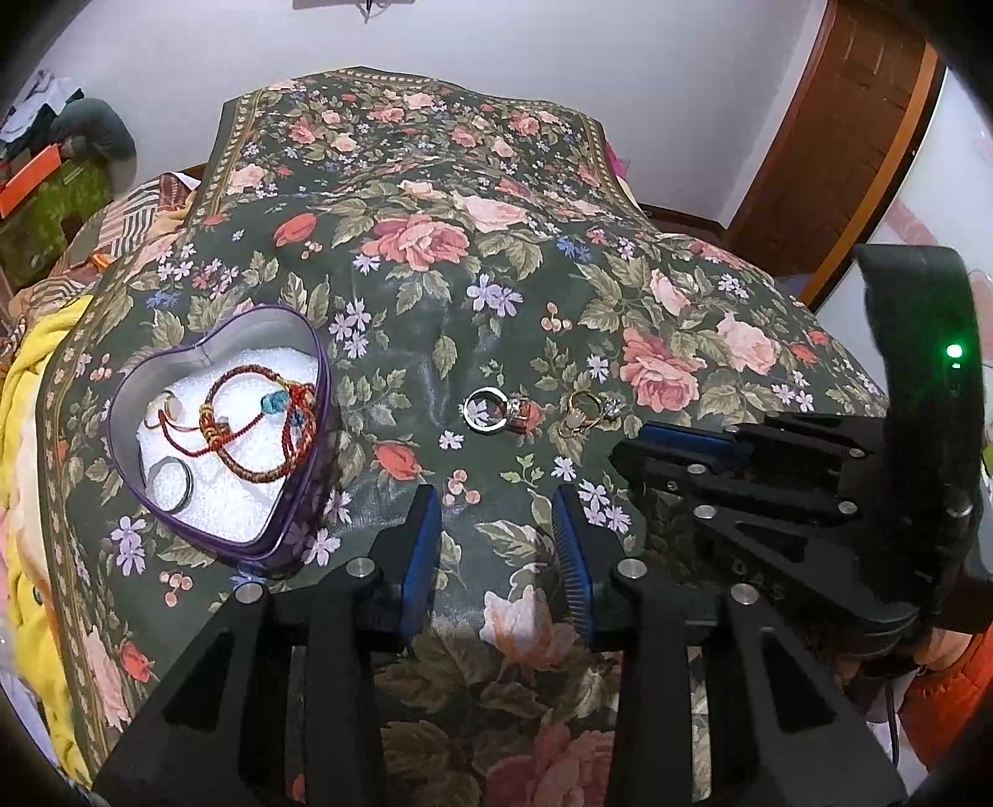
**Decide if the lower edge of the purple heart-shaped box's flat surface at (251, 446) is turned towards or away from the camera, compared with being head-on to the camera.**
towards the camera

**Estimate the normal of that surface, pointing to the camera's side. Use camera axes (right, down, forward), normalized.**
[0.06, -0.66, -0.75]

